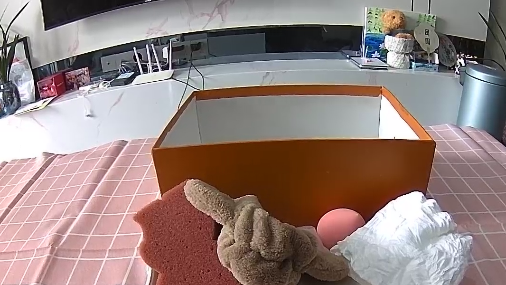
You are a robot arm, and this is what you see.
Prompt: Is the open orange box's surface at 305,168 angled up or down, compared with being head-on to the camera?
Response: Down.

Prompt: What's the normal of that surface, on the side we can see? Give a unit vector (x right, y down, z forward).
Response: (-0.06, 0.35, -0.94)

